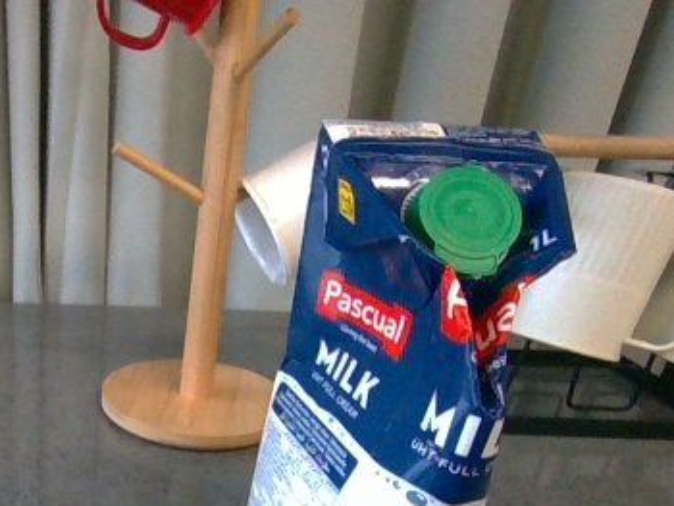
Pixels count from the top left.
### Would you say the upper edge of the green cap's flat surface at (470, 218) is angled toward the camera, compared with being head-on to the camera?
no

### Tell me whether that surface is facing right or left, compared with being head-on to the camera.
right

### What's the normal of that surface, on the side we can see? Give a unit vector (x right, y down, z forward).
x=0.24, y=-0.47, z=-0.85

